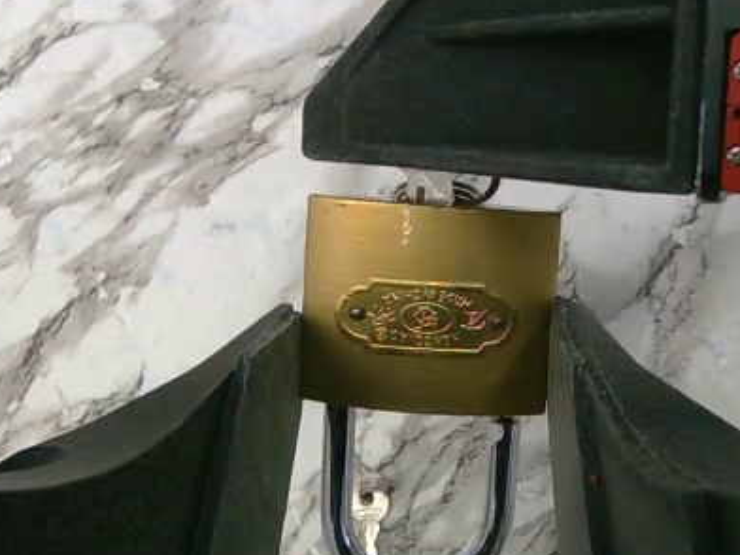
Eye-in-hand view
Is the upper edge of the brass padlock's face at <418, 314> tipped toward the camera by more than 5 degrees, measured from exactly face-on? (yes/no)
yes
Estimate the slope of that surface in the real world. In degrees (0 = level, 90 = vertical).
35 degrees
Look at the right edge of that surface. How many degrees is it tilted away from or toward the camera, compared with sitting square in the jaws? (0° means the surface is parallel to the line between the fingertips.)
toward by 1 degree
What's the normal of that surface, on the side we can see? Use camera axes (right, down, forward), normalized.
x=-0.13, y=0.20, z=-0.97
